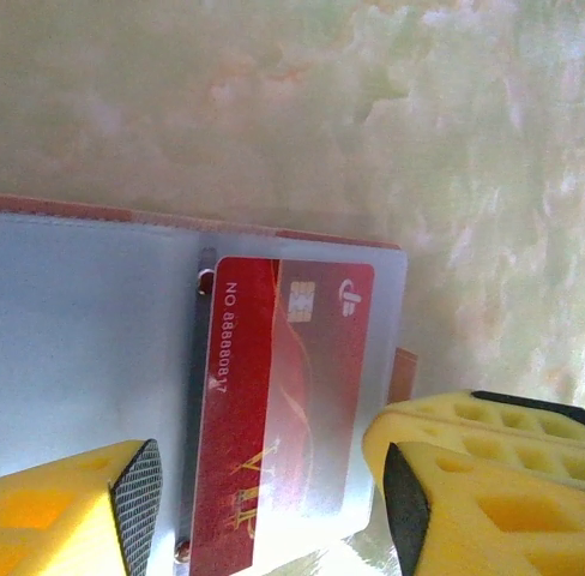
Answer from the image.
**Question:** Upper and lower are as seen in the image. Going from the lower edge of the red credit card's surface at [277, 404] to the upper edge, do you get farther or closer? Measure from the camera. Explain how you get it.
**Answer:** Normal (right, down, forward): x=0.65, y=0.17, z=-0.74
Result: closer

